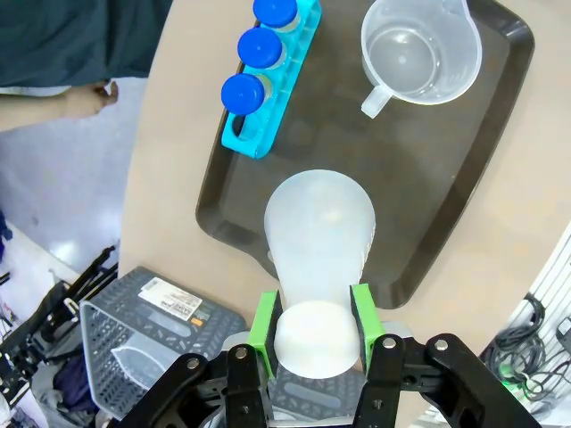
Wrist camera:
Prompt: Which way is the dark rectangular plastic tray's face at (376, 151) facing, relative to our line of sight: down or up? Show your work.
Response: Normal (right, down, forward): x=-0.20, y=0.35, z=-0.92
Result: Down

